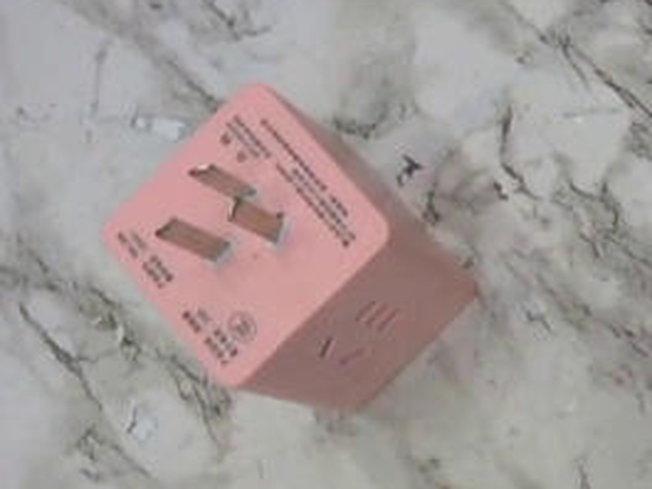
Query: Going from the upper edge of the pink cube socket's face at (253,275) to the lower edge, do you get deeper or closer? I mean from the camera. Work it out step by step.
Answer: Normal (right, down, forward): x=-0.49, y=-0.27, z=-0.83
Result: Closer.
